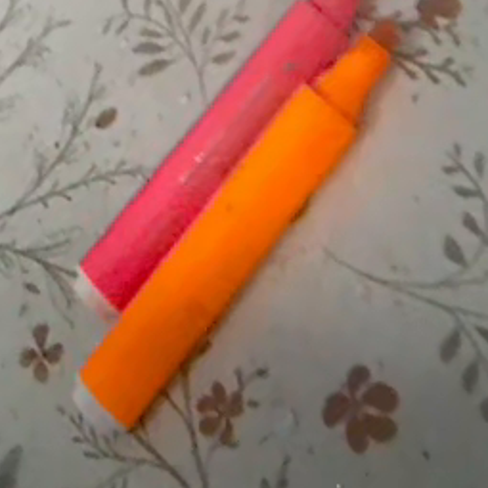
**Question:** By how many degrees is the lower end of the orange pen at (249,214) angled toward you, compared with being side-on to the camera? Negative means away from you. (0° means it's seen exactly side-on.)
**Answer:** -2

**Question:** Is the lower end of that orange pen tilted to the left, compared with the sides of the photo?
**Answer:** Yes.

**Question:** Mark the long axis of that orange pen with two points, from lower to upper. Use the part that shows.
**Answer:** (101,406) and (393,27)

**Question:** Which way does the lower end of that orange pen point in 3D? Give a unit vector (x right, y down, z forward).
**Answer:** [-0.66, 0.75, 0.05]

